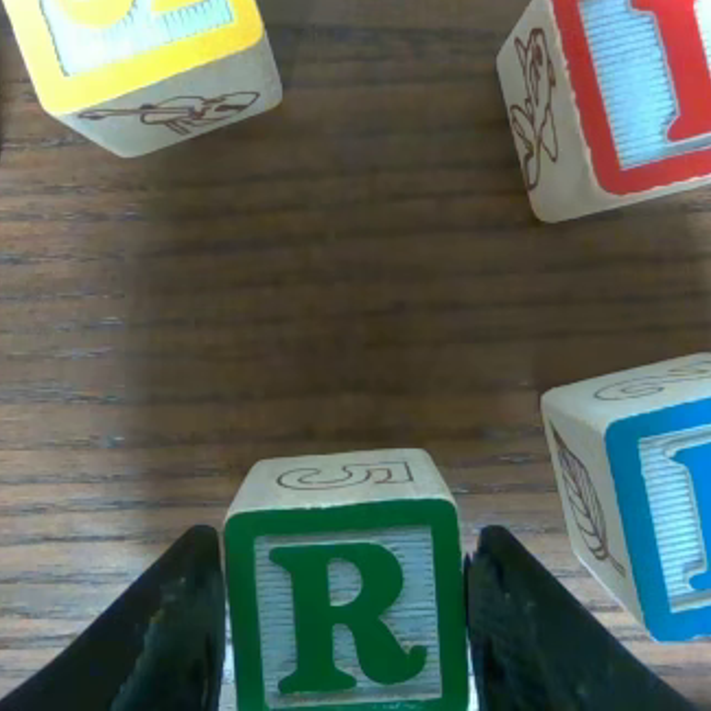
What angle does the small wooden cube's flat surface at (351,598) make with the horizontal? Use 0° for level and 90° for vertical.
1°
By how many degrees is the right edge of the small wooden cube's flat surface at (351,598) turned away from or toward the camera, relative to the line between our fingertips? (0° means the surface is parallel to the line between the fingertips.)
0°
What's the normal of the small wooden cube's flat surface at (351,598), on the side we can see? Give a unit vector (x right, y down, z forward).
(0.02, 0.05, -1.00)
